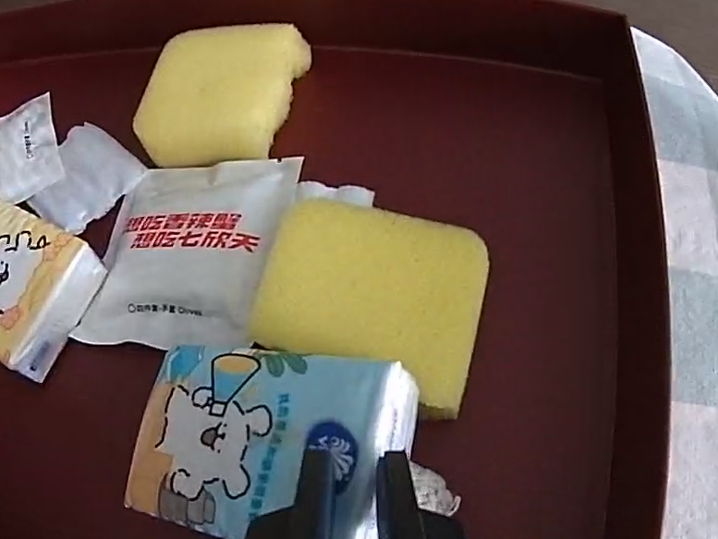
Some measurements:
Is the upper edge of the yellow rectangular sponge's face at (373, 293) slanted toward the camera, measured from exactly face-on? nope
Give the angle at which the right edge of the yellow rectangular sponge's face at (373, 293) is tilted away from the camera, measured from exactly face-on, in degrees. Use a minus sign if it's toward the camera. -2
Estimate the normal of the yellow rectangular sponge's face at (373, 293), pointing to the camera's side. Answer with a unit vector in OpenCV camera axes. x=-0.05, y=-0.44, z=-0.90
